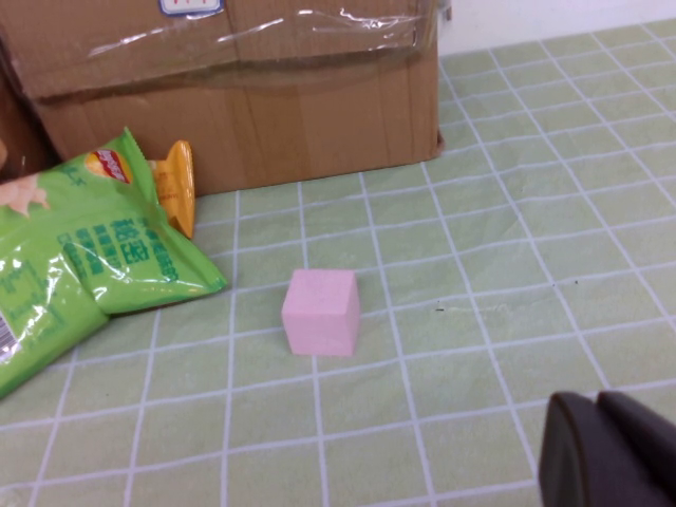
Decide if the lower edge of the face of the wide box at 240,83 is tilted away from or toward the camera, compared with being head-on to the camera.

Away

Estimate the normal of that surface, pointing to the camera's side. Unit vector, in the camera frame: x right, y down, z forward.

x=0.10, y=0.69, z=-0.72

